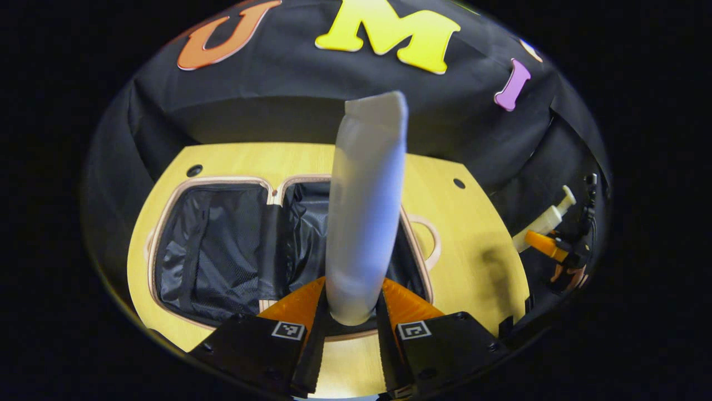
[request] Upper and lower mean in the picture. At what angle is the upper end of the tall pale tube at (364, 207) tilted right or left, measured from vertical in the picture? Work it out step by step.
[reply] Ends: upper (377, 88); lower (348, 325)
Result: right by 7 deg
